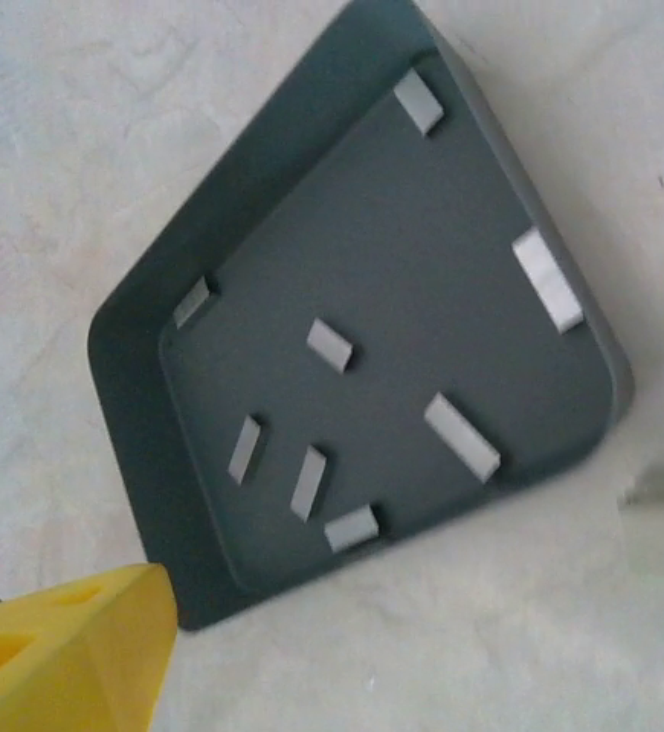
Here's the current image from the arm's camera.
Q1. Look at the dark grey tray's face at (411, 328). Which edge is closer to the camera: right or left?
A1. right

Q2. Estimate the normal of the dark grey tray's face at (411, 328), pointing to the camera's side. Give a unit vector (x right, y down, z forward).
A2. (-0.70, 0.05, -0.71)

